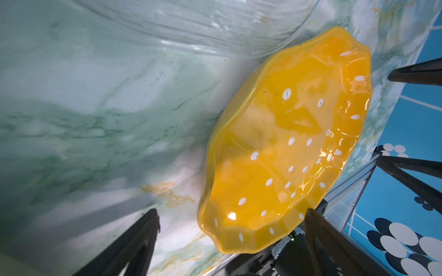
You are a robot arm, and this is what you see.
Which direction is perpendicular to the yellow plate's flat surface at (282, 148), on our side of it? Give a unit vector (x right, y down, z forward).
(0.44, 0.45, -0.78)
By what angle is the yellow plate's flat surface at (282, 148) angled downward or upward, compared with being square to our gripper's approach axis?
1° downward
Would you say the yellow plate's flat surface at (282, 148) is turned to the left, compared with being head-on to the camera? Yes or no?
no
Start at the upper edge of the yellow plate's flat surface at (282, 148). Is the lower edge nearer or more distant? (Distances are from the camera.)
more distant
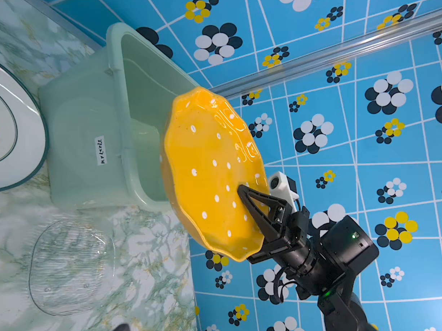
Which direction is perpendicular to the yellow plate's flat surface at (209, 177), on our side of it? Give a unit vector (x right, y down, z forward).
(0.73, -0.27, -0.63)
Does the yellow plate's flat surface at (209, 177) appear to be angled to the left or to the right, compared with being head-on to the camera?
to the right
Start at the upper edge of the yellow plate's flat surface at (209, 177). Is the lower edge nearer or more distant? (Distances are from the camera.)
nearer
